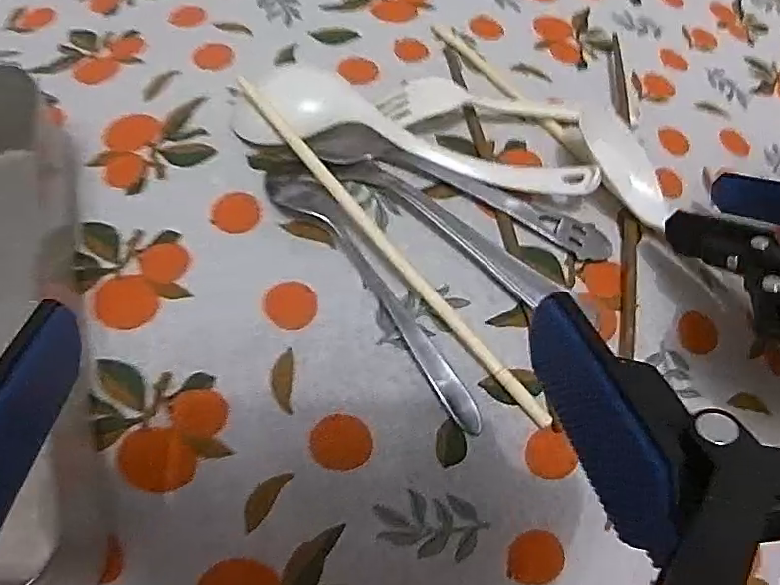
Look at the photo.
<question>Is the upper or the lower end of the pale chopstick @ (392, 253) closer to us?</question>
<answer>lower</answer>
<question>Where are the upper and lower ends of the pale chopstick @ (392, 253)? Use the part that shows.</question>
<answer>(237, 78) and (547, 427)</answer>
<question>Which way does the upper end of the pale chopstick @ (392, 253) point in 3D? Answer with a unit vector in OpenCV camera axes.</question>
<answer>(-0.65, -0.75, 0.14)</answer>
